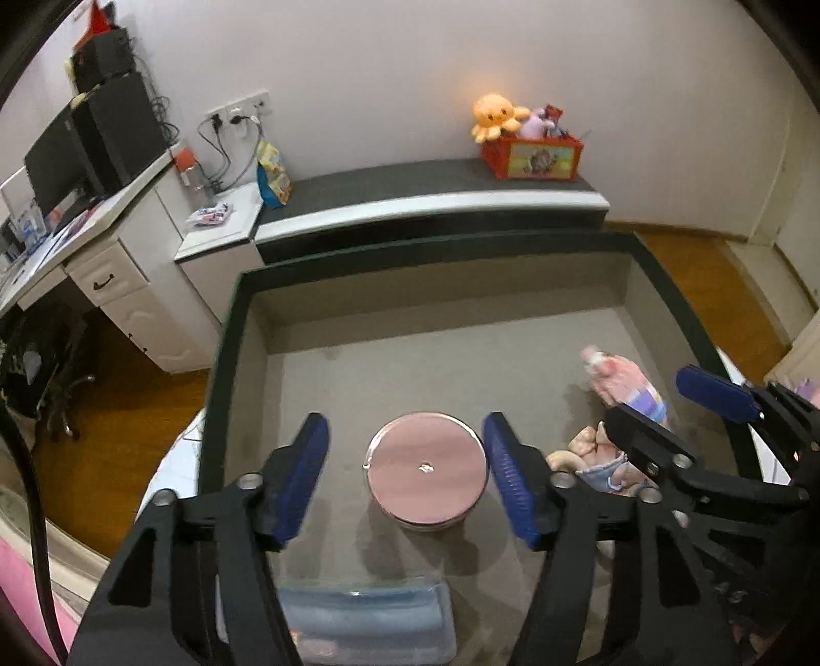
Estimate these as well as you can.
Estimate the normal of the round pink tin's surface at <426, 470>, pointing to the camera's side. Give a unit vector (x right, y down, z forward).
[-0.07, -0.59, -0.80]
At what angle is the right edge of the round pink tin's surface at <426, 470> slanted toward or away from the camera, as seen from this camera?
toward by 1°
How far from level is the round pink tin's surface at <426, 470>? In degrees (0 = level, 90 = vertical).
1°
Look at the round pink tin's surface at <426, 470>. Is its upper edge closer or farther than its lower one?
farther
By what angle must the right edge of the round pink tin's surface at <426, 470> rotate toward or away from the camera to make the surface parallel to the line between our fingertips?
turn it away from the camera by 6°
